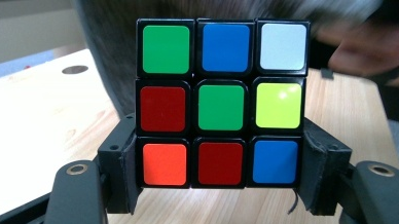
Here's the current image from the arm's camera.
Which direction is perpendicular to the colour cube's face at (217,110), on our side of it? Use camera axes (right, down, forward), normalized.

[0.03, 0.10, -0.99]

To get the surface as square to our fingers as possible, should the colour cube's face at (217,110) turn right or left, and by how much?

Turn it right by 1 degree.

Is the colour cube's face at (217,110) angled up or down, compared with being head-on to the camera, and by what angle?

Down by 5 degrees.

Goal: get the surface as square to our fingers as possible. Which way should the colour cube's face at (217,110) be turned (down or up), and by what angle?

Turn it down by 9 degrees.

